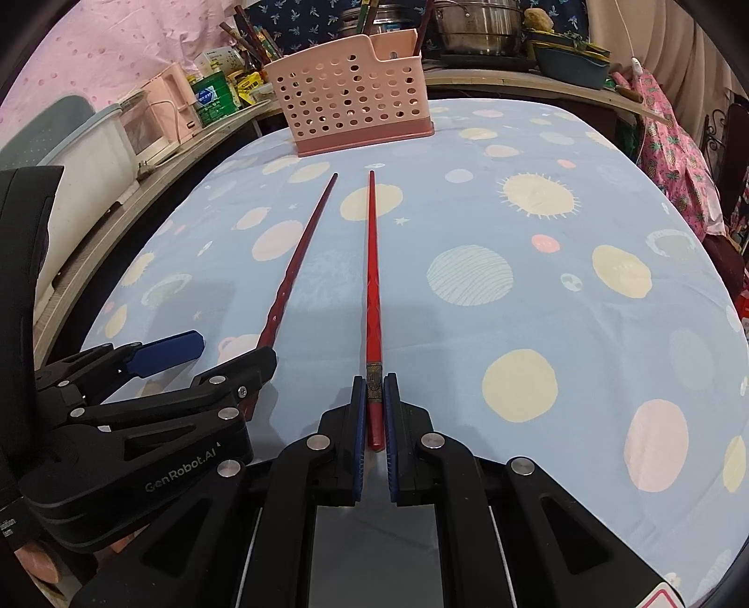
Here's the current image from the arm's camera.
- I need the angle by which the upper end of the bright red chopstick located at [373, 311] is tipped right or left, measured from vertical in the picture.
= left by 1 degree
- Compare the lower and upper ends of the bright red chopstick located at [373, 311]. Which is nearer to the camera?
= the lower end
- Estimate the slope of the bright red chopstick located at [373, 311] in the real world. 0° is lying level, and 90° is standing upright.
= 2 degrees
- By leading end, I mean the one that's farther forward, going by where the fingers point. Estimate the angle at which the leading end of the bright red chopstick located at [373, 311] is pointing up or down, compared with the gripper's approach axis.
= up by 36 degrees
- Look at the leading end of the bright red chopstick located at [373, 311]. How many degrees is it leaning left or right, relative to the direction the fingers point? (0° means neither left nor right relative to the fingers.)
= left by 1 degree
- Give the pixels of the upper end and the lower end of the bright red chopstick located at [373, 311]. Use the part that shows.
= [371, 170] and [375, 451]
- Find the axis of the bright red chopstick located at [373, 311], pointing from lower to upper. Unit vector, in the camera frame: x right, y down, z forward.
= (-0.01, -0.75, 0.66)
